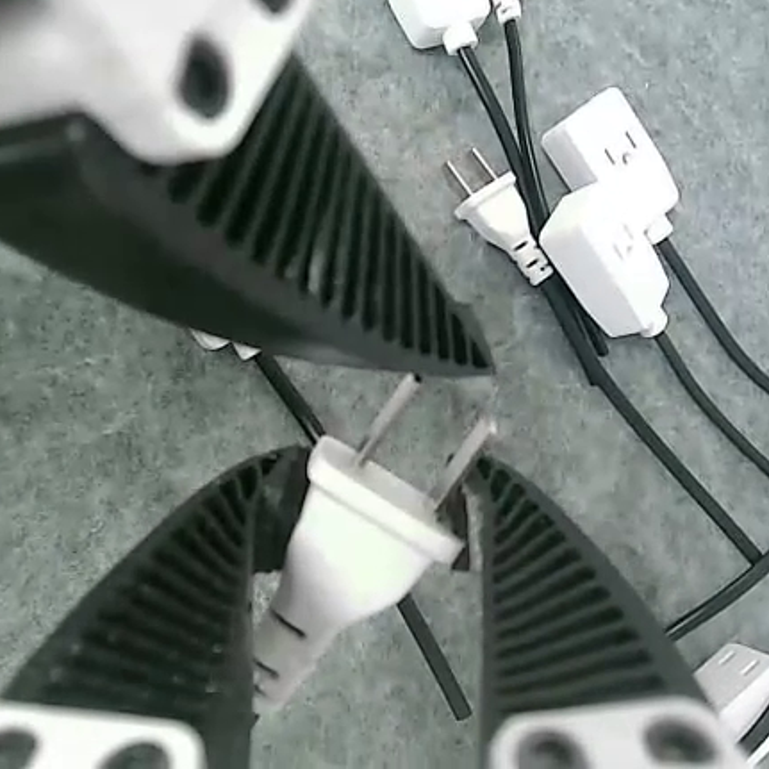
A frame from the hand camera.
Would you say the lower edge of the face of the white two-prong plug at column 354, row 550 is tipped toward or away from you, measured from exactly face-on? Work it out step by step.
Normal (right, down, forward): [-0.12, 0.42, -0.90]
Result: away from me
